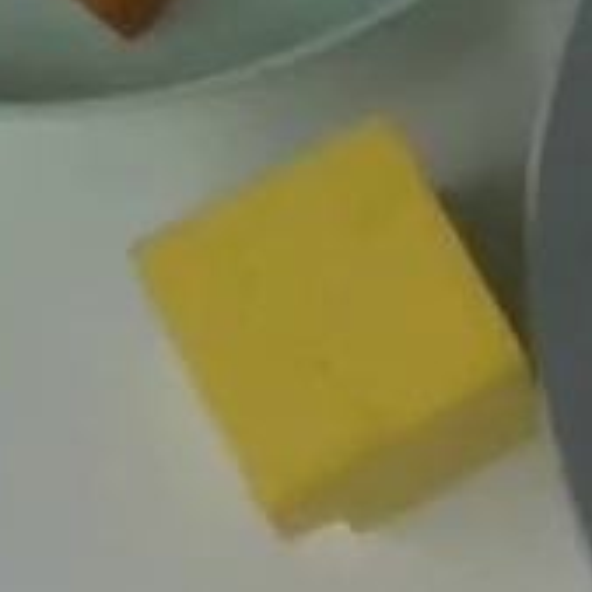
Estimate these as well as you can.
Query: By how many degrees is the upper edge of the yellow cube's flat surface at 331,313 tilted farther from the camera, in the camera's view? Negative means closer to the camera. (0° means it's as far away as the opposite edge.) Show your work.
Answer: Normal (right, down, forward): [-0.13, -0.25, -0.96]
Result: 14
